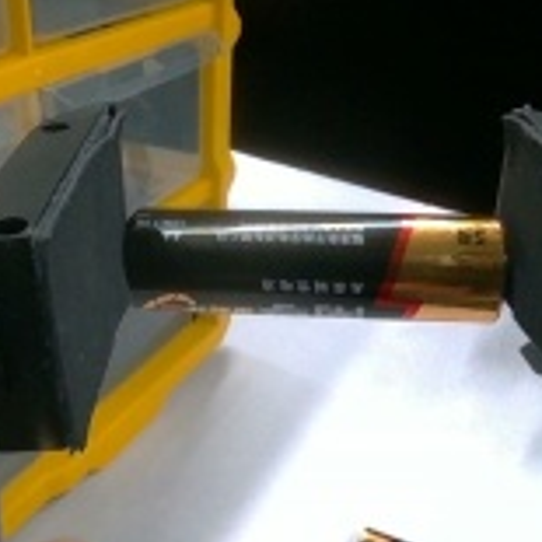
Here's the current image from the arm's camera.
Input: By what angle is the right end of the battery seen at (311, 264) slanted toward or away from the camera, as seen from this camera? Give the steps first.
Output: Ends: right (502, 270); left (125, 258)
Axis, left to right (right, down, forward): (1.00, 0.03, -0.08)
Result: Toward by 1°
